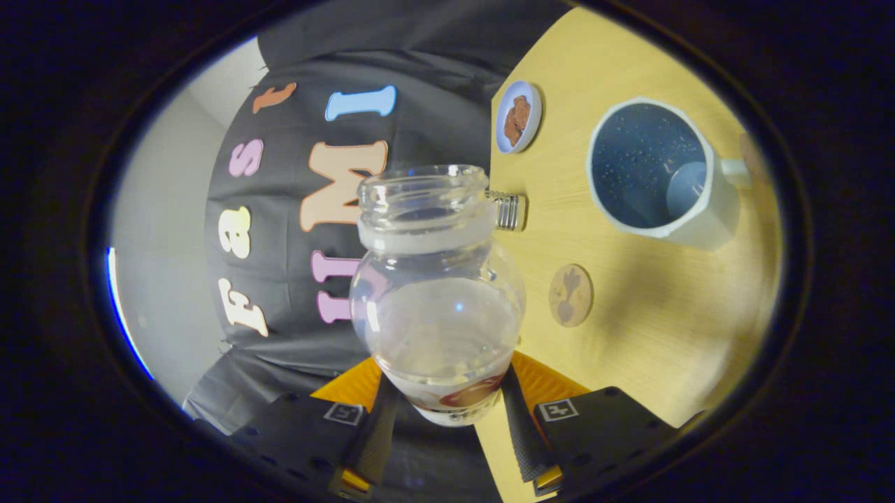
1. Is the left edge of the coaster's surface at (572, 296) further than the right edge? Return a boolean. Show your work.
Normal (right, down, forward): (-0.99, 0.00, -0.14)
Result: True
